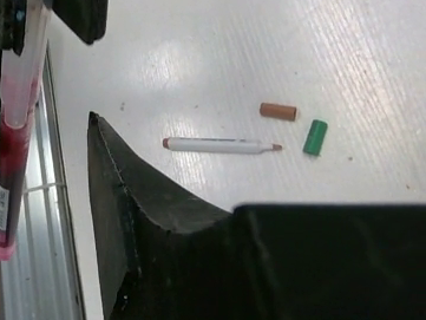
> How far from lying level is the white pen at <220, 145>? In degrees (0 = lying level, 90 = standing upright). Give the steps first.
Ends: right <281, 148>; left <163, 143>
Axis, left to right (right, down, forward): (0.96, 0.03, -0.26)
Up: (-0.24, -0.12, -0.96)
Result: 1 degree
